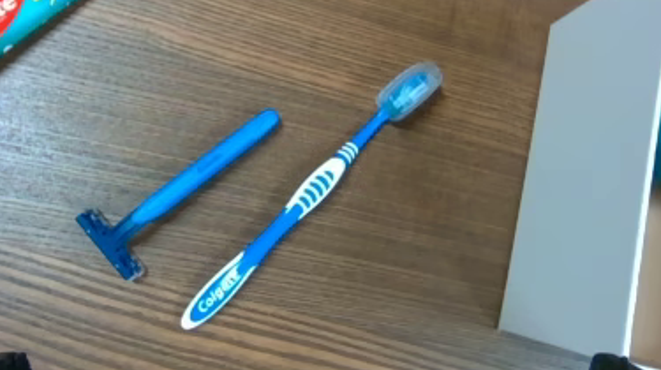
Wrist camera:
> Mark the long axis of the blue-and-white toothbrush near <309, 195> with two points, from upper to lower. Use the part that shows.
<433, 63> and <184, 329>
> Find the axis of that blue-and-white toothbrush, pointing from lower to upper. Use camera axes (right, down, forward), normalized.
[0.67, -0.72, 0.21]
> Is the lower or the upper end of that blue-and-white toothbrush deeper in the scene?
the upper end
